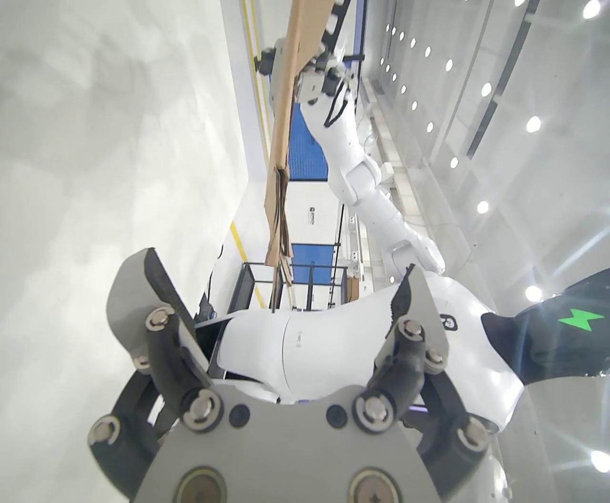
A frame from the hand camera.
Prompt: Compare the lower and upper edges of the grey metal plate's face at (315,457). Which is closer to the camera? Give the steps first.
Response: Normal (right, down, forward): (-0.02, -0.84, -0.54)
Result: Lower.

